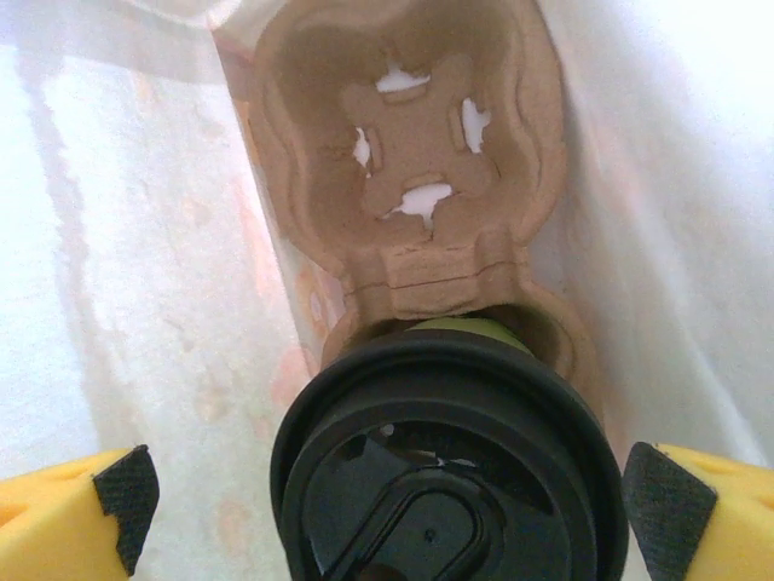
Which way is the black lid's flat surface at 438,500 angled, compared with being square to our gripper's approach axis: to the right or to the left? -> to the left
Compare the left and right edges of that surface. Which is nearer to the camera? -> the right edge
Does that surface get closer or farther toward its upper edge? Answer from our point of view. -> closer
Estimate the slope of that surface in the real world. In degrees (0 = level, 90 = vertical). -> 3°
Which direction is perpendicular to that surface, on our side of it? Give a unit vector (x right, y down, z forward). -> (-0.22, 0.22, -0.95)
